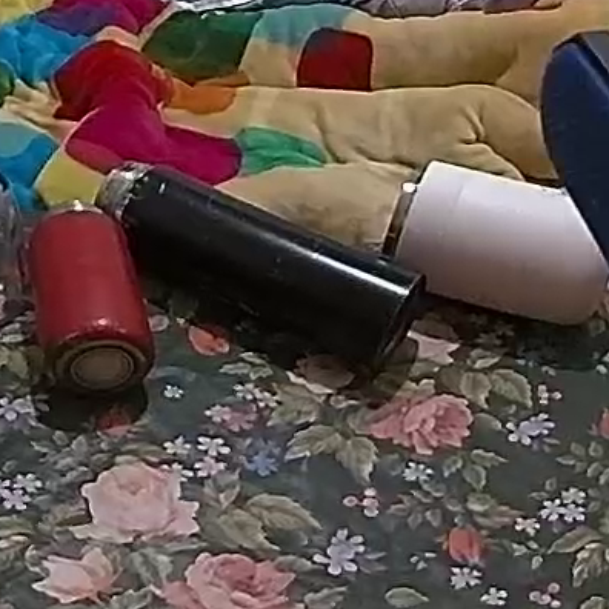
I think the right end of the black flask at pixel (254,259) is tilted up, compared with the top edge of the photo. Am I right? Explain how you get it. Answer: Ends: right (409,325); left (101,185)
Result: No
